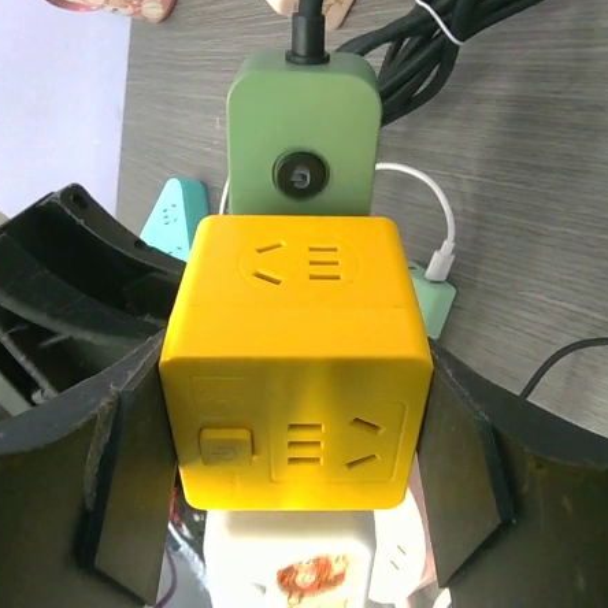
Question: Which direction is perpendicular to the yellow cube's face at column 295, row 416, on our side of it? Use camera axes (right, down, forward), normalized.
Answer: (0.00, 0.54, -0.84)

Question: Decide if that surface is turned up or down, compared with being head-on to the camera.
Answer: down

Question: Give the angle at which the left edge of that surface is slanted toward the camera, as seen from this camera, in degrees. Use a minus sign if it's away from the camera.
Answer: -1

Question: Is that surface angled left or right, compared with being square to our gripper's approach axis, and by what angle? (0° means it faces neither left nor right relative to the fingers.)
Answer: right by 1°

